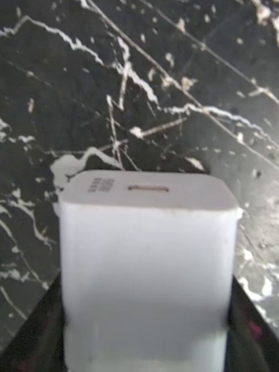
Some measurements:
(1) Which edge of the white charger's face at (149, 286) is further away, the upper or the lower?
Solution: lower
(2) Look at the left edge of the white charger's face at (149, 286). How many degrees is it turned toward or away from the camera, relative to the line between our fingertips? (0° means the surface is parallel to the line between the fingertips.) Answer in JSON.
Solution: {"direction": "away", "degrees": 1}
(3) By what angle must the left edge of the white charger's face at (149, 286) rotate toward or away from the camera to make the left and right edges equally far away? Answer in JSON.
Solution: {"turn": "none", "degrees": 0}
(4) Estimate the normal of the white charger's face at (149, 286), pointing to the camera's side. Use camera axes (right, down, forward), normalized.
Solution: [-0.03, 0.30, -0.95]
